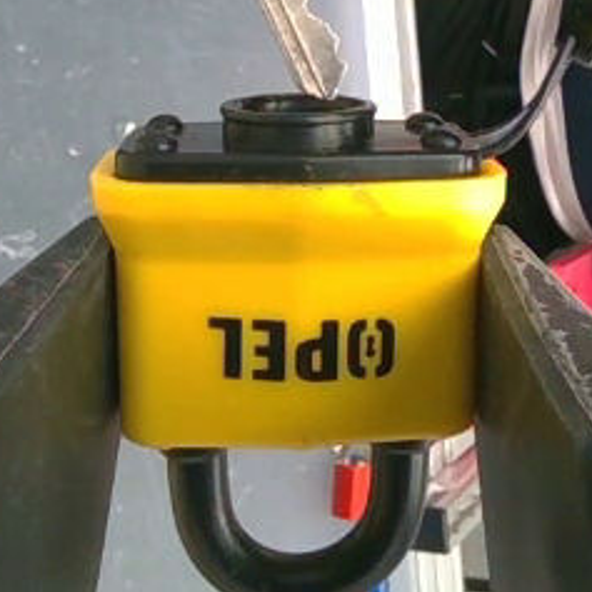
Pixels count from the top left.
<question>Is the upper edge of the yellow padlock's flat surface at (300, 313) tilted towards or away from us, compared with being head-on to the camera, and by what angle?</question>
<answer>11 degrees towards us</answer>
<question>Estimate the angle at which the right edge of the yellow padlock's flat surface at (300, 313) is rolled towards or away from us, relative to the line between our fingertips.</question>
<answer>3 degrees away from us</answer>
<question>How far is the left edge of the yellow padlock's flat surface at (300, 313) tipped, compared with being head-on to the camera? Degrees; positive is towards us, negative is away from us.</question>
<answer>1</answer>
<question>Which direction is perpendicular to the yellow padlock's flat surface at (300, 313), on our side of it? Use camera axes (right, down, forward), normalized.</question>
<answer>(0.00, 0.18, -0.98)</answer>
